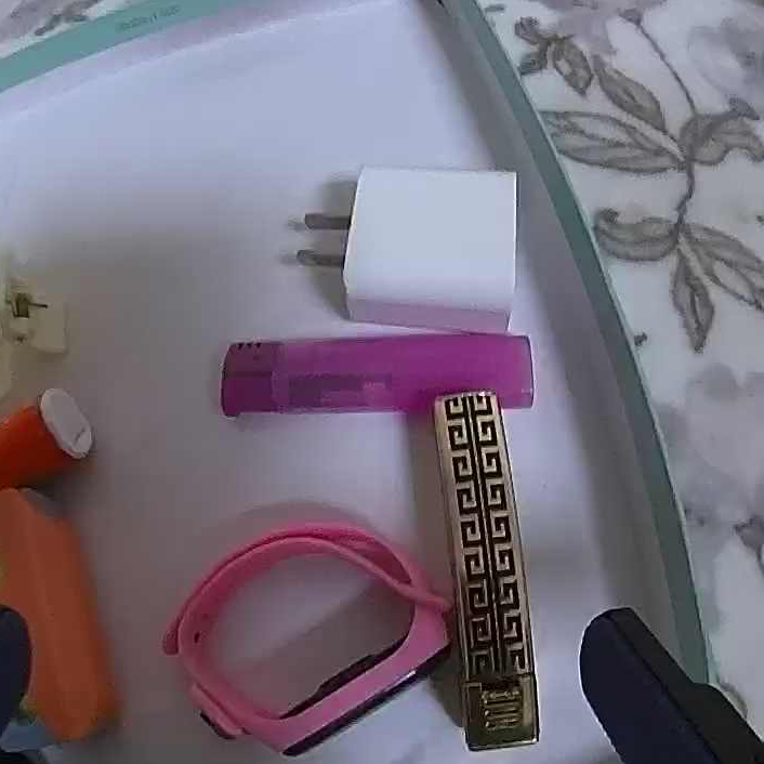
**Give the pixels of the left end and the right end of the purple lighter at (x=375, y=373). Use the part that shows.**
(x=218, y=387) and (x=532, y=360)

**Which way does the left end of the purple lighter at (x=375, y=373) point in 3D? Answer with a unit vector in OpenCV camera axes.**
[-0.99, 0.09, 0.12]

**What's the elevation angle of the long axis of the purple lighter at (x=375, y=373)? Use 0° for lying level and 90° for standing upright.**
2 degrees

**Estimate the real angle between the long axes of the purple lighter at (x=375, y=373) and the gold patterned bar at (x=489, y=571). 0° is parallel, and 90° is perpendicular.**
86 degrees

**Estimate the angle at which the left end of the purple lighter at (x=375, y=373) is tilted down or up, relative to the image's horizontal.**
down by 5 degrees

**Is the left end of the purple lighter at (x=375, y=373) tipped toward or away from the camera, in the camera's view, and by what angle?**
away from the camera by 8 degrees

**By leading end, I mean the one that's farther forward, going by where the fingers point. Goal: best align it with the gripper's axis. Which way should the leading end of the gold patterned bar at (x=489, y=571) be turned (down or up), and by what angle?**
turn it down by 57 degrees

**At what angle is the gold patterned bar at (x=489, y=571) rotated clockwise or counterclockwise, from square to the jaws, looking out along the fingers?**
counterclockwise by 4 degrees

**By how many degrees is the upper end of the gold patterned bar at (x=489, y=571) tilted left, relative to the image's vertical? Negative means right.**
6

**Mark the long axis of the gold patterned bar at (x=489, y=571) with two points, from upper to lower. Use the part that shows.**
(x=466, y=392) and (x=503, y=749)

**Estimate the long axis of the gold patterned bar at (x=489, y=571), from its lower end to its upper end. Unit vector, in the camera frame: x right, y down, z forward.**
[-0.10, -0.93, 0.35]

